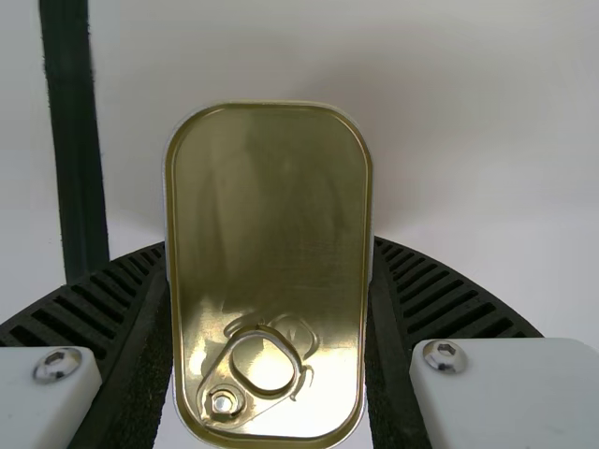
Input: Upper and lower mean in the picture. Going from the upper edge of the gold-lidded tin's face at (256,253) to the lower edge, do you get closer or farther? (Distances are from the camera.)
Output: Farther.
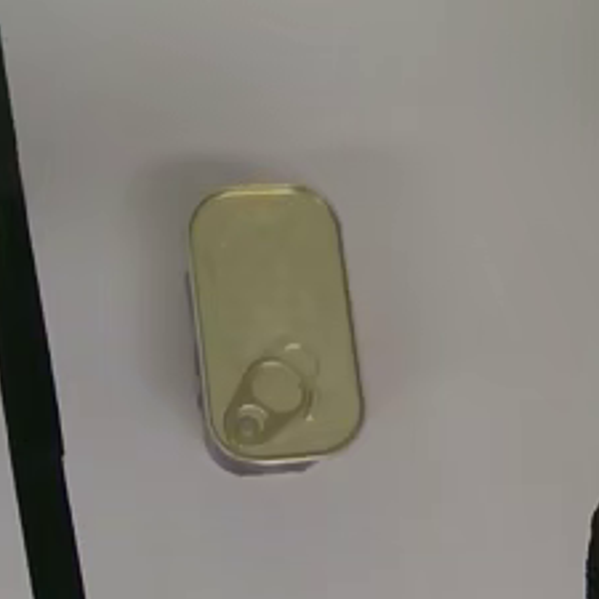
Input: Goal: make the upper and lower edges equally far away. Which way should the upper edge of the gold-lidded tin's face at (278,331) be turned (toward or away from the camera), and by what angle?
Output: Turn it toward the camera by 15 degrees.
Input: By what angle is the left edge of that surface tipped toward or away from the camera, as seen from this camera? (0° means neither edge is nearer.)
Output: Toward the camera by 7 degrees.
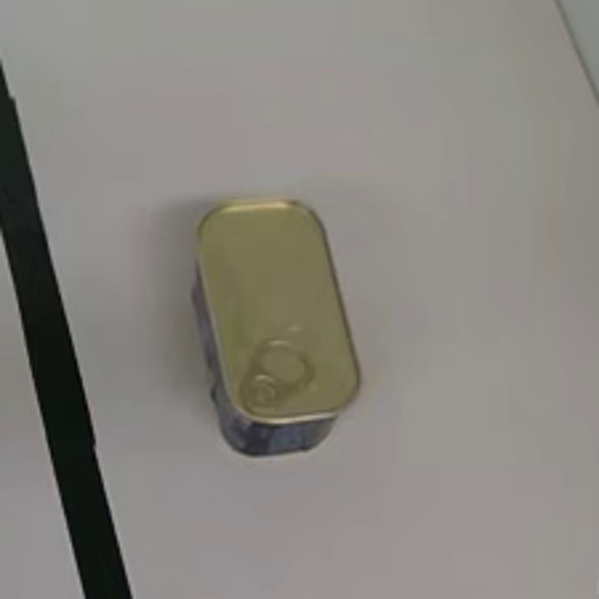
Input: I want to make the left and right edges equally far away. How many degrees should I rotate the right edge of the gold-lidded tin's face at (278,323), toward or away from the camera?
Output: Turn it toward the camera by 9 degrees.
